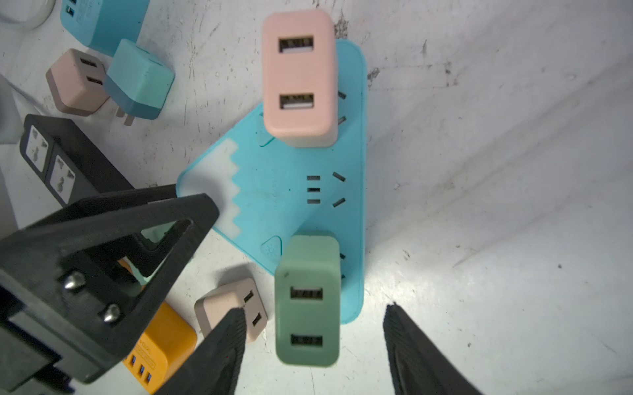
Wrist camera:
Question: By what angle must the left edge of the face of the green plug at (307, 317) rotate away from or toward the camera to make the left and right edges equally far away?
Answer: turn it toward the camera by 6 degrees

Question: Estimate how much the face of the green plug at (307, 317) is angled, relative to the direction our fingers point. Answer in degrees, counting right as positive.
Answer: -5

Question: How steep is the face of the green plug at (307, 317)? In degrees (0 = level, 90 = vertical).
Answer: 16 degrees

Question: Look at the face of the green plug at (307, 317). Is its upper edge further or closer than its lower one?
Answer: closer

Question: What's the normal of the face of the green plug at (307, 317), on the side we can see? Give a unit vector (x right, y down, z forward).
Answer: [-0.05, 0.12, -0.99]

